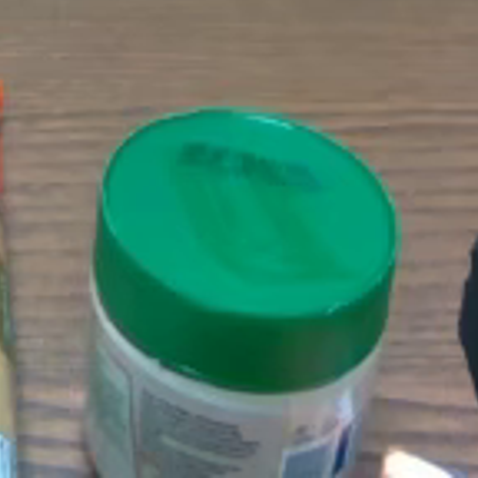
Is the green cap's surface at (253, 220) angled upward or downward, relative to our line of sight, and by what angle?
Up by 47 degrees

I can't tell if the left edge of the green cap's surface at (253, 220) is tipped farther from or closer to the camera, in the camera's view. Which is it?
Closer

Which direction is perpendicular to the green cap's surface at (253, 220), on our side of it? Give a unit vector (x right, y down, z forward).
x=0.11, y=-0.71, z=-0.69

